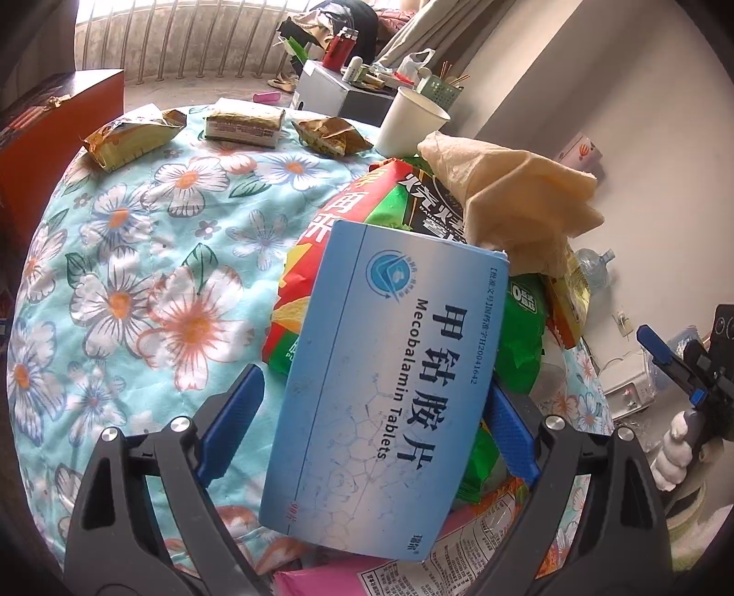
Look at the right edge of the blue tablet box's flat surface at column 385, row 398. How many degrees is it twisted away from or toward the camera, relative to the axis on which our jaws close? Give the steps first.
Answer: Normal (right, down, forward): (-0.03, -0.20, -0.98)
Line between the fingertips: (1.00, 0.01, 0.01)
Result: Toward the camera by 2°.
